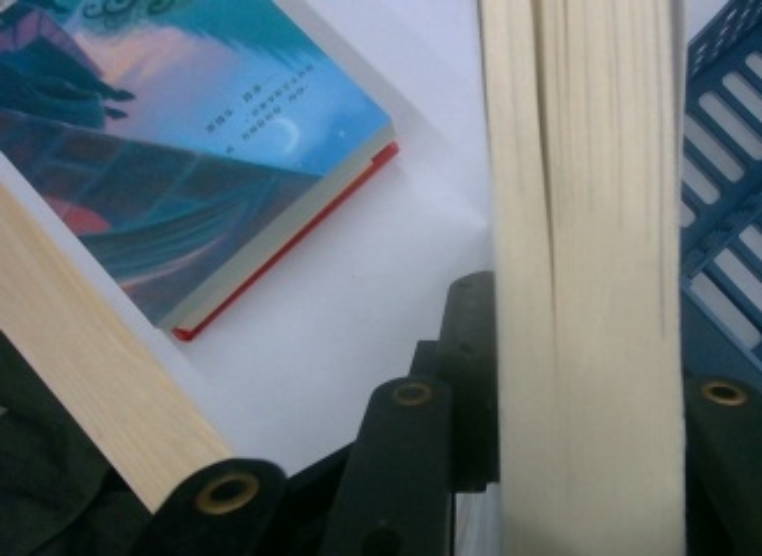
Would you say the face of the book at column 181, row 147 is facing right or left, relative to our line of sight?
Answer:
left
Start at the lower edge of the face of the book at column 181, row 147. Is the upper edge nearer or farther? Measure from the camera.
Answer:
farther
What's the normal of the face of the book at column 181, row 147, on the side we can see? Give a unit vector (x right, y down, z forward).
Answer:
[-0.20, -0.16, -0.97]
